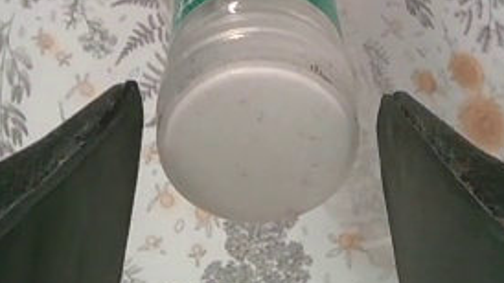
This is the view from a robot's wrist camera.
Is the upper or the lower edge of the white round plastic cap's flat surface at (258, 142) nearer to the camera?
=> The upper edge
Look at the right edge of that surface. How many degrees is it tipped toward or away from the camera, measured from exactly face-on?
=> Away from the camera by 2 degrees
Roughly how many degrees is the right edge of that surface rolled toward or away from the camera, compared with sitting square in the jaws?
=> Away from the camera by 3 degrees
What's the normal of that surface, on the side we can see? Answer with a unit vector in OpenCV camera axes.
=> [0.03, 0.59, -0.80]
